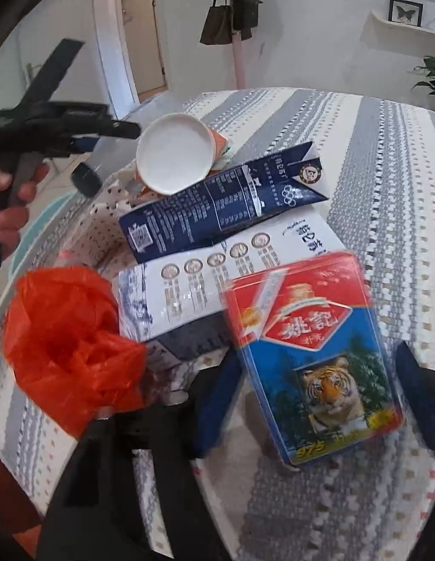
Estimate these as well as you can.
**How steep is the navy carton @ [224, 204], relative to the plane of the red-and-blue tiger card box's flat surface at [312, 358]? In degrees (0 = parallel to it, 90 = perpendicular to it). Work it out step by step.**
Ends: right [323, 168]; left [130, 251]
Axis, left to right (right, down, forward): (0.90, -0.37, -0.24)
Other normal: (-0.21, -0.16, -0.96)
Result: 6 degrees

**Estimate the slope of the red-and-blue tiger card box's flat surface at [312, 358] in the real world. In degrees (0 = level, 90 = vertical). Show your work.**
Normal (right, down, forward): (-0.21, -0.16, -0.96)
Up: (-0.29, -0.55, -0.78)
Result: 25 degrees

